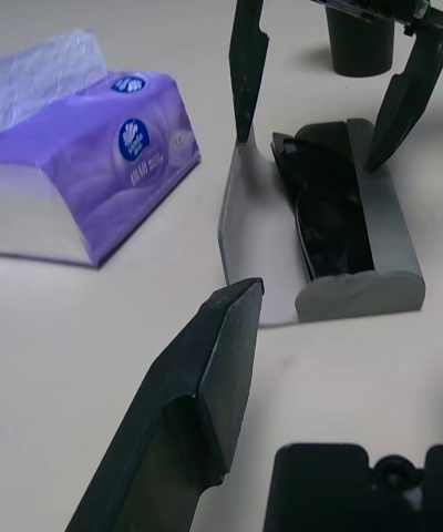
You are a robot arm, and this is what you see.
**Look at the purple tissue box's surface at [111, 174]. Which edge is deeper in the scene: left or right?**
Right

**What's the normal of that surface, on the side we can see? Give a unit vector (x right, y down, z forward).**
x=0.85, y=0.08, z=-0.51

